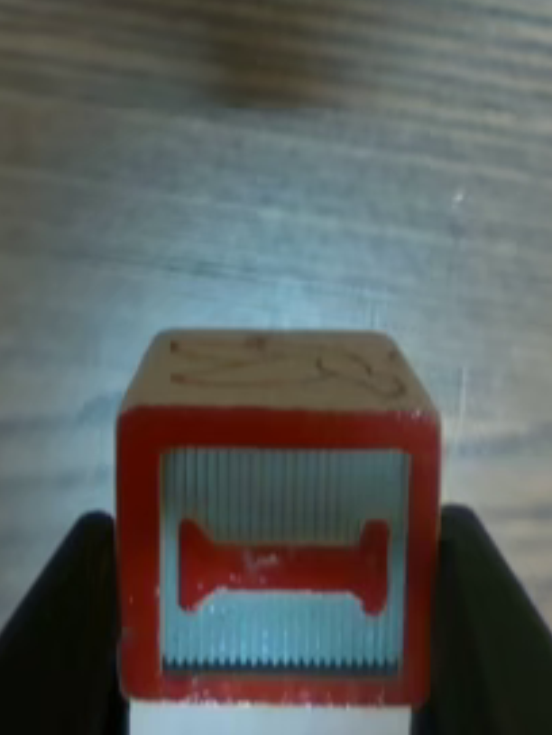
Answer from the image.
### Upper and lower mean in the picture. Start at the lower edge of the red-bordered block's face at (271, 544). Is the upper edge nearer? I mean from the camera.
Yes.

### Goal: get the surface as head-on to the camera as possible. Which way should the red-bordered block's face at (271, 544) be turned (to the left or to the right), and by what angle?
0°.

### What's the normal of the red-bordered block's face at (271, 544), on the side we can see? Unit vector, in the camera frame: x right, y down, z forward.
x=0.01, y=0.19, z=-0.98

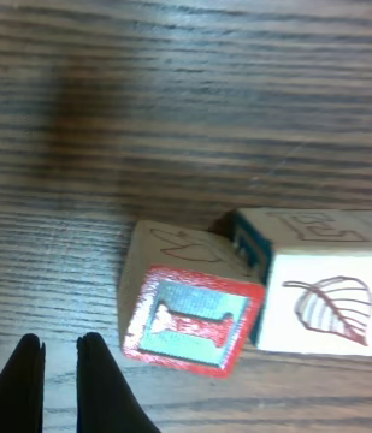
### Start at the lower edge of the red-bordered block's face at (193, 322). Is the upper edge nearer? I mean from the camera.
Yes.

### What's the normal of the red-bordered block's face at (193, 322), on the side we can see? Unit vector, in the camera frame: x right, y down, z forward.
x=0.16, y=0.33, z=-0.93

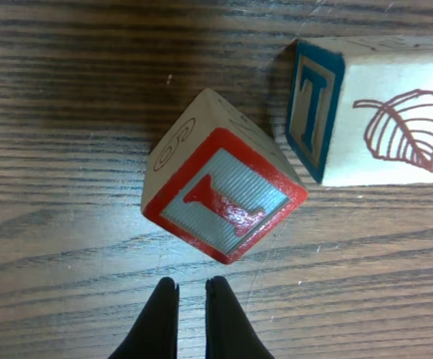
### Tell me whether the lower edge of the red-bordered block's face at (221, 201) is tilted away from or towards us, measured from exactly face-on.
Away from us.

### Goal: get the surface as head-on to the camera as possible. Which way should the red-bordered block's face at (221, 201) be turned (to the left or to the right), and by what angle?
Turn it to the left by 8°.

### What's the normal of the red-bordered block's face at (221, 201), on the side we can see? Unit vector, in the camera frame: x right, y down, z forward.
x=0.10, y=0.47, z=-0.88

